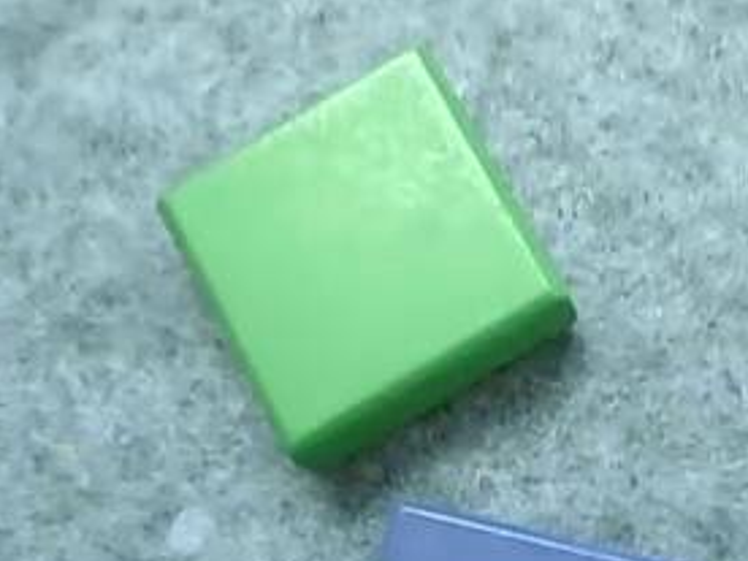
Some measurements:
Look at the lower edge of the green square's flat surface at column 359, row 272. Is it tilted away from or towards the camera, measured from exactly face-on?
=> towards
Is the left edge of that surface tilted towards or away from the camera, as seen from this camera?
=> away
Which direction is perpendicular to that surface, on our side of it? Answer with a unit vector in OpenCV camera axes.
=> (-0.30, -0.38, -0.88)
